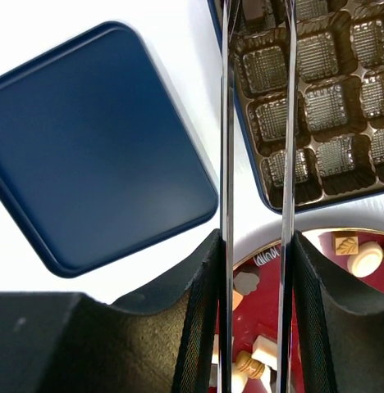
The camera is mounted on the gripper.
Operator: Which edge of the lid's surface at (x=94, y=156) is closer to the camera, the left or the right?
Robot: right
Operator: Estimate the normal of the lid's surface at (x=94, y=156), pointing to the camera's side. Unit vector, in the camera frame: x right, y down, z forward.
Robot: [-0.21, 0.27, -0.94]
